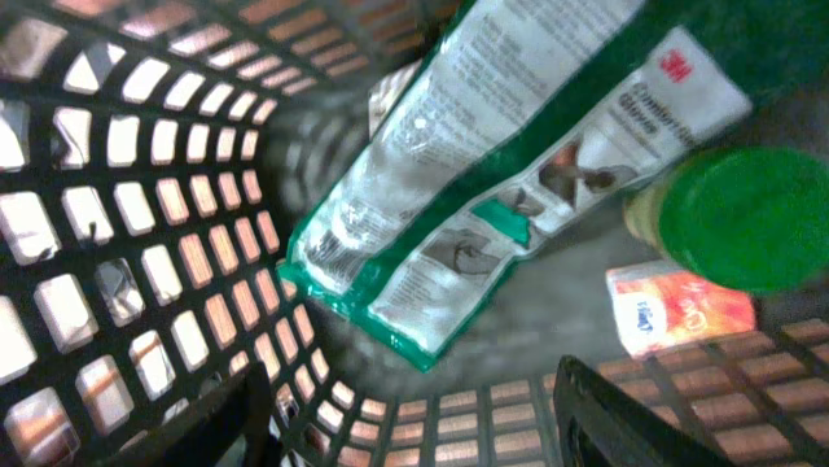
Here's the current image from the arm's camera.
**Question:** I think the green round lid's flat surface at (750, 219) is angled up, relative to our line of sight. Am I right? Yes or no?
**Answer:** no

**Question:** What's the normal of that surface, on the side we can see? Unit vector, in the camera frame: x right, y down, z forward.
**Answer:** [-0.23, 0.19, -0.95]

